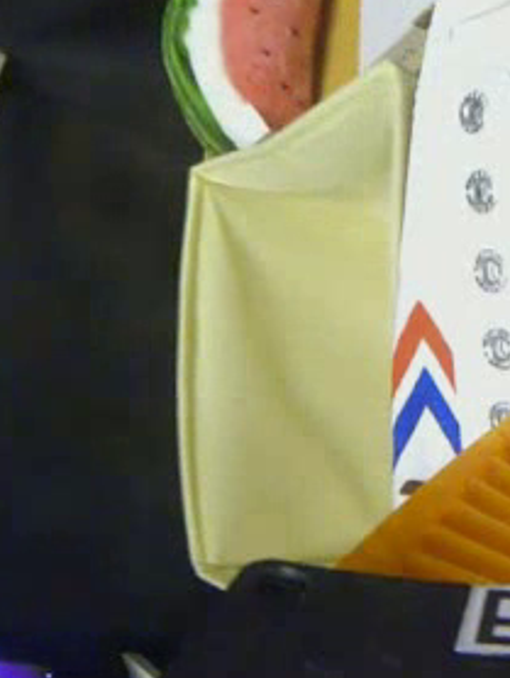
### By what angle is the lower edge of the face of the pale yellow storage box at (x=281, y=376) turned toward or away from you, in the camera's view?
away from me by 5°

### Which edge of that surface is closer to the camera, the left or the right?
the left edge

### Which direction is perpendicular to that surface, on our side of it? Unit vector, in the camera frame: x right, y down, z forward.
(0.29, 0.04, -0.96)

